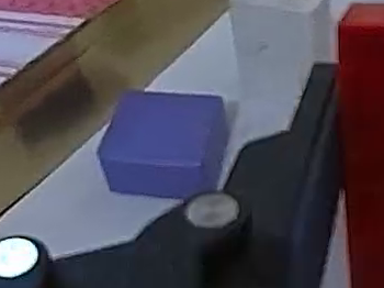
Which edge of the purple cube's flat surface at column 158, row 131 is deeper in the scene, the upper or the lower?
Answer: upper
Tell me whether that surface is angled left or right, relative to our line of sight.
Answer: left
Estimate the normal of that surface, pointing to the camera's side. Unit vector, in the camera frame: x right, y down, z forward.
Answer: (-0.18, -0.71, -0.68)
